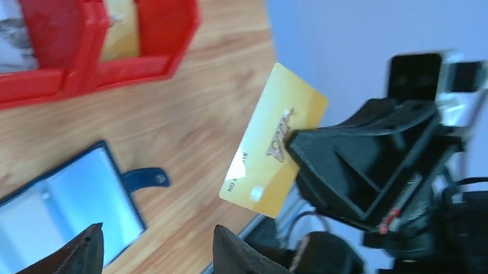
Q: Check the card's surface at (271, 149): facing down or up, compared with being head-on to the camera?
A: down
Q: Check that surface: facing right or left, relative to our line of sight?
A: right
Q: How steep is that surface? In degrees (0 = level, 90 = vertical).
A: 25 degrees
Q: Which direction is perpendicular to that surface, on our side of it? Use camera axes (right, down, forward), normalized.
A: x=0.62, y=0.14, z=-0.77
